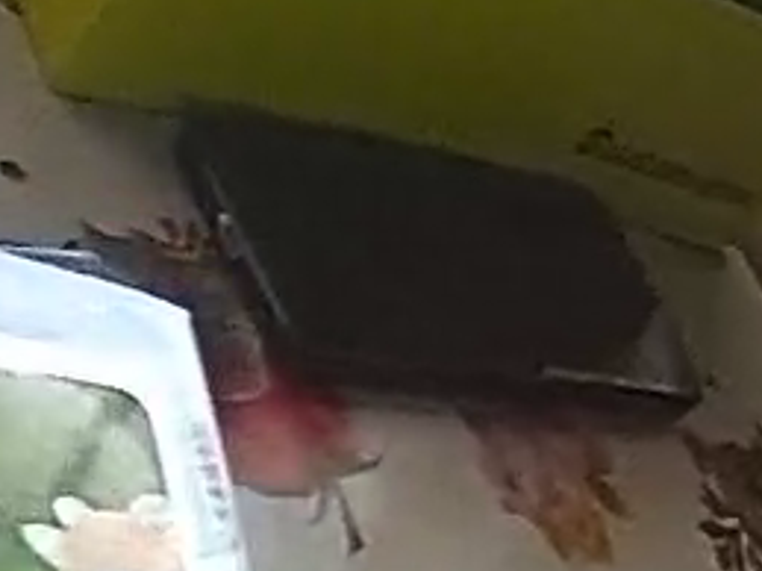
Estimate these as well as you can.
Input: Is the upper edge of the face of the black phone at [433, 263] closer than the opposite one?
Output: no
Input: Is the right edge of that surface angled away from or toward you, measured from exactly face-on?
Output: away
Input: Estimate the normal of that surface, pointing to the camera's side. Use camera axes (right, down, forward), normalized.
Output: (0.60, -0.59, -0.54)
